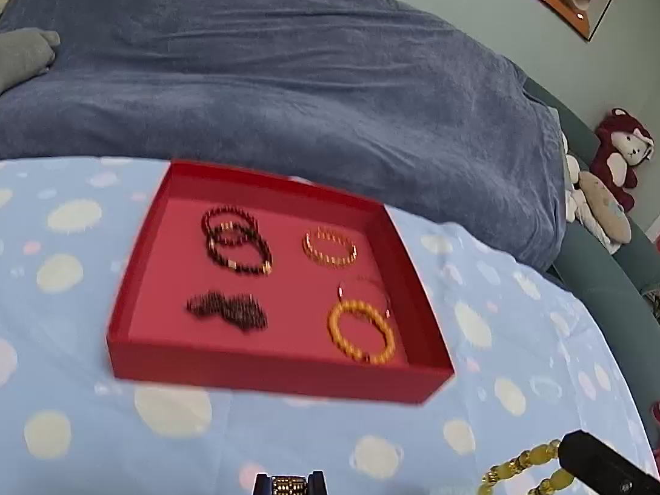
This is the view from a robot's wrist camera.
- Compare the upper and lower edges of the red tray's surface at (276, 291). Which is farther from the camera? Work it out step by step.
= Normal (right, down, forward): x=0.35, y=-0.77, z=-0.54
Result: Upper
